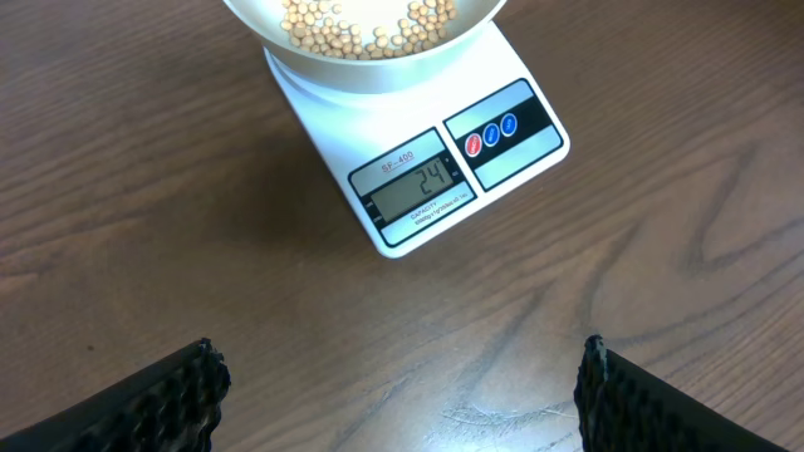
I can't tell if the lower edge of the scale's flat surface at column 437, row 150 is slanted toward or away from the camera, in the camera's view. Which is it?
toward
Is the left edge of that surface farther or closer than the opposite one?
closer
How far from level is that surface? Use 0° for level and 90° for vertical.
6 degrees
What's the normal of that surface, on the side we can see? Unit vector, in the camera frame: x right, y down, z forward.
x=0.08, y=-0.11, z=-0.99
